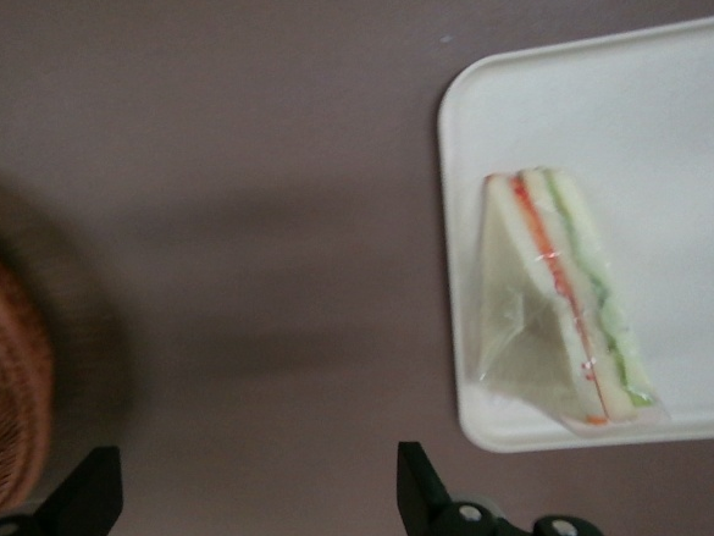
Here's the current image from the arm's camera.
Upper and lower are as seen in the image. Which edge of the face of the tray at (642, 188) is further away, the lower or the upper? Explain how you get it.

Normal (right, down, forward): x=-0.02, y=0.27, z=-0.96
Result: Lower

